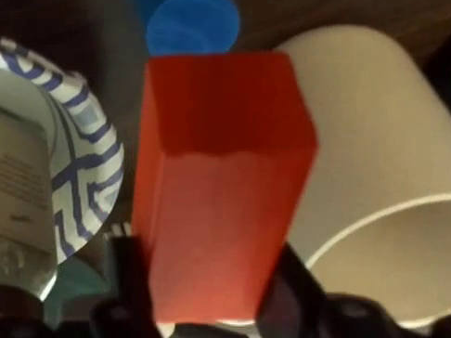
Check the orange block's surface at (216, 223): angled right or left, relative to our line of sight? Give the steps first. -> Normal (right, down, forward): [0.22, 0.65, -0.73]
Result: right
